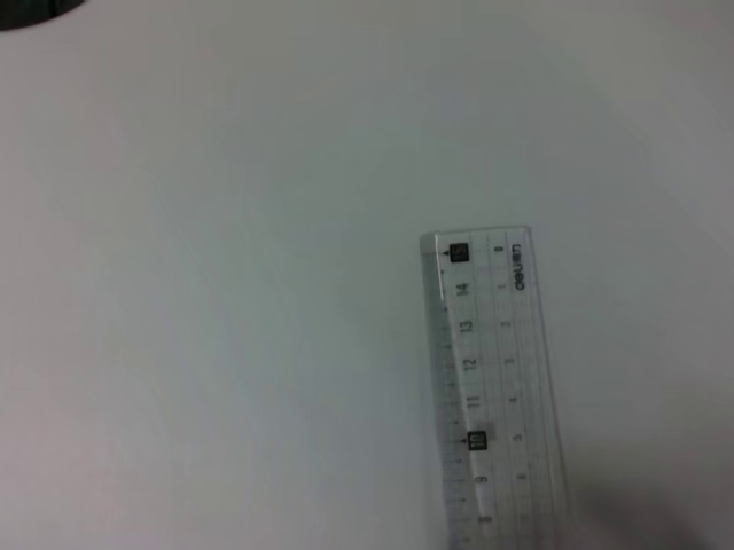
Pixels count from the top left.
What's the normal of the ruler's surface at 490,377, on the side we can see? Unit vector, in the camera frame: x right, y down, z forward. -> x=-0.07, y=-0.01, z=-1.00
